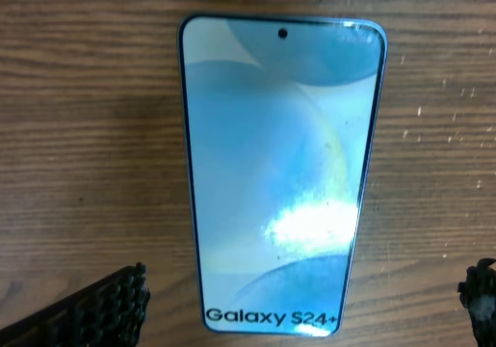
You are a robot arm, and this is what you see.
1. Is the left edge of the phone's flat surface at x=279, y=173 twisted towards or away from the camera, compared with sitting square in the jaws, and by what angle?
1° towards
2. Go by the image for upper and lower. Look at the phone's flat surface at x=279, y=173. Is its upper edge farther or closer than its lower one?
Closer
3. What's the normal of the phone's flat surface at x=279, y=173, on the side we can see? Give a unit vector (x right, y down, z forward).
x=-0.13, y=0.42, z=-0.90
